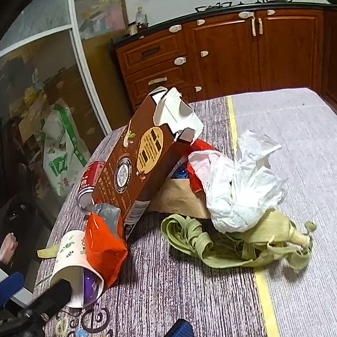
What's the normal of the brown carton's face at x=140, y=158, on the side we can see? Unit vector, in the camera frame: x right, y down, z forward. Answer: x=-0.75, y=-0.17, z=-0.64
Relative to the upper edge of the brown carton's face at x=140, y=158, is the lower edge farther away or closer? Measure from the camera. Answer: Closer.
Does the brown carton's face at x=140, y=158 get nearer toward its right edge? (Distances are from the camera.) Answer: Yes.
